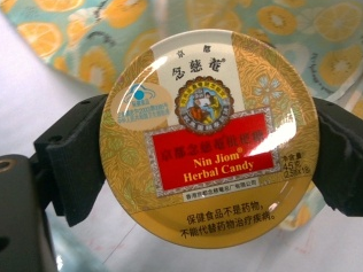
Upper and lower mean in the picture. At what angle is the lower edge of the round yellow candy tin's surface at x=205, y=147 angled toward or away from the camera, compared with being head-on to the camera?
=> away from the camera by 7 degrees
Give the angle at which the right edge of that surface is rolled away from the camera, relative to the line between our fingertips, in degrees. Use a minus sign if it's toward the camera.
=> 1
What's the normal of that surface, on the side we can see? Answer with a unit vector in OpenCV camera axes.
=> (-0.01, 0.07, -1.00)
